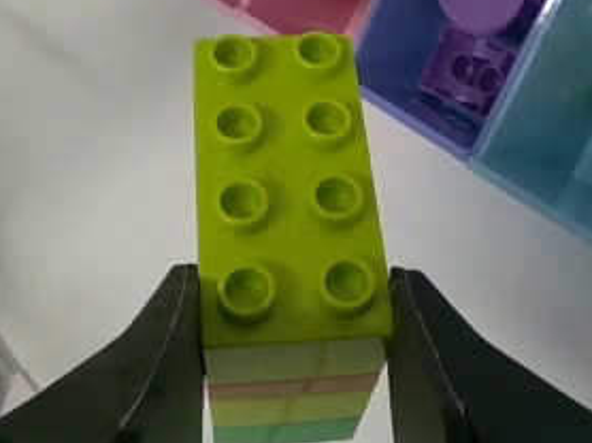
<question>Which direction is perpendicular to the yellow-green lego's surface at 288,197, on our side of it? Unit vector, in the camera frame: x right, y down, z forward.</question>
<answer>[0.03, -0.52, -0.85]</answer>
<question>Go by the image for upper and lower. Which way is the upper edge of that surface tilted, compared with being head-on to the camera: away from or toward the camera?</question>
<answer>Away</answer>
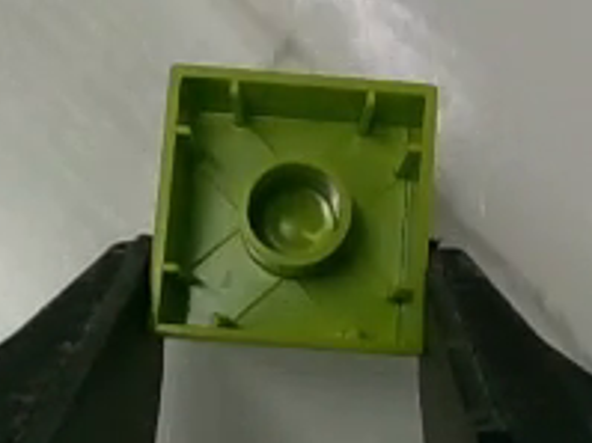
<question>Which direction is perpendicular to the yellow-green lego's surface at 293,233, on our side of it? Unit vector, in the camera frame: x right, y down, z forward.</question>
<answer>[0.02, -0.13, -0.99]</answer>
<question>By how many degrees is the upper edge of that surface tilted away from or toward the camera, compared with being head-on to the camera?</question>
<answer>Away by 7 deg</answer>
